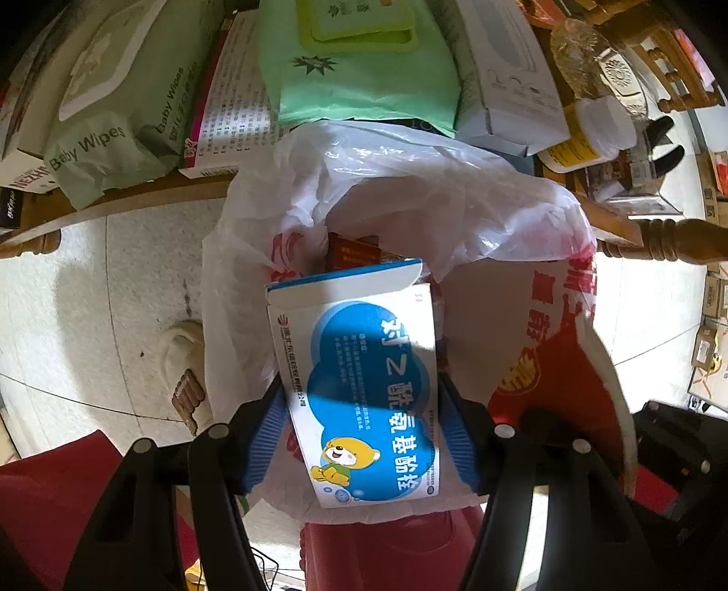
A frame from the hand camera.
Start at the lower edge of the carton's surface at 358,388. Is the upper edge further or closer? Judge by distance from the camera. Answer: closer
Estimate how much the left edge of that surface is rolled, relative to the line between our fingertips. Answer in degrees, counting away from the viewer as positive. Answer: 2
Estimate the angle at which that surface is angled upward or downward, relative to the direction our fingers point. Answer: upward by 6°
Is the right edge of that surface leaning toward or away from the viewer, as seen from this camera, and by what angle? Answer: toward the viewer by 2°
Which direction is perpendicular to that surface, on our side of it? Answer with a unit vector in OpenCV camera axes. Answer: (-0.01, 0.12, -0.99)
